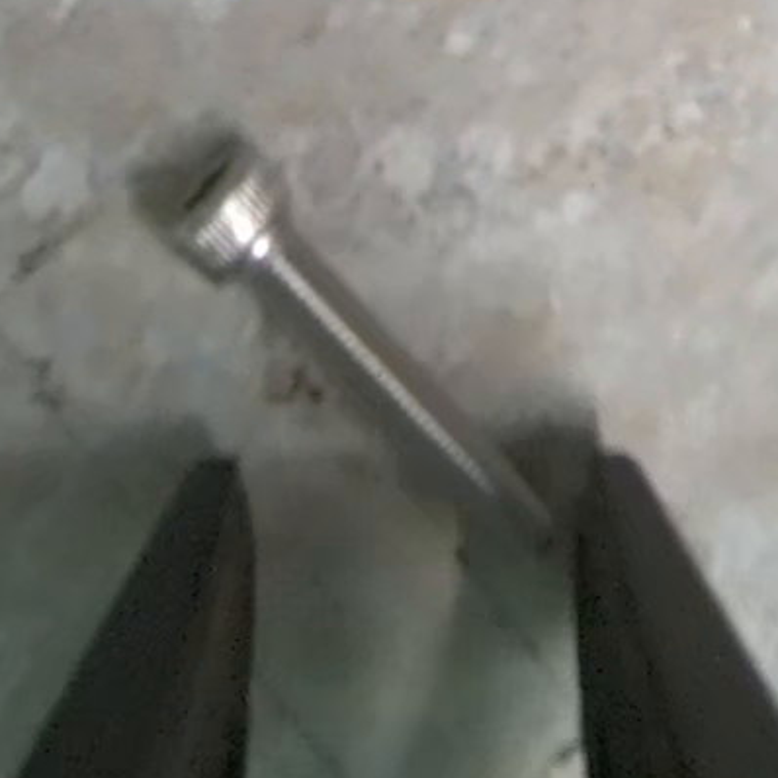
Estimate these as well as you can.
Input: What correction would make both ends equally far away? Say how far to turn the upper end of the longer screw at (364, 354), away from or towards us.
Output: Turn it away from us by 22°.
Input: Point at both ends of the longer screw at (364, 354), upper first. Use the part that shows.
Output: (194, 177) and (549, 547)
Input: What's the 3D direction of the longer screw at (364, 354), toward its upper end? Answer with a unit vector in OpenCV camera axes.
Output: (-0.69, -0.61, -0.39)
